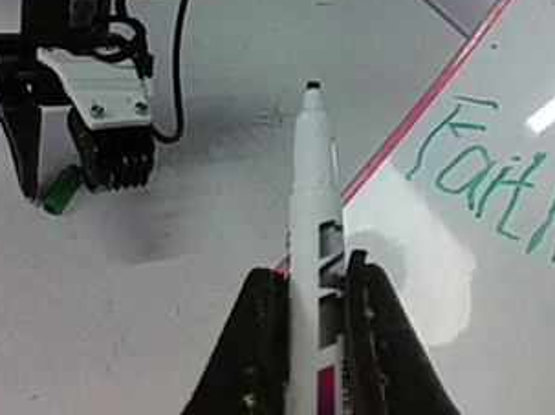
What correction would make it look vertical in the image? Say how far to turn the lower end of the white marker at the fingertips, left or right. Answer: 0 degrees
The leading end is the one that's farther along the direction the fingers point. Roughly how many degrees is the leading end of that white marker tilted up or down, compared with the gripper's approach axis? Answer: 1 degree up
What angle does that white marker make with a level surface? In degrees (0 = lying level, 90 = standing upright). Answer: 2 degrees
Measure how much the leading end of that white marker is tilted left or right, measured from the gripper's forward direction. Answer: 0 degrees
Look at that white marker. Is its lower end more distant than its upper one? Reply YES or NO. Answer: NO
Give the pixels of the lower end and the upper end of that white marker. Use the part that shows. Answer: <315, 414> and <316, 83>
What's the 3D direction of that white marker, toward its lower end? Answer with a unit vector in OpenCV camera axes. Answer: (-0.05, 0.74, -0.67)
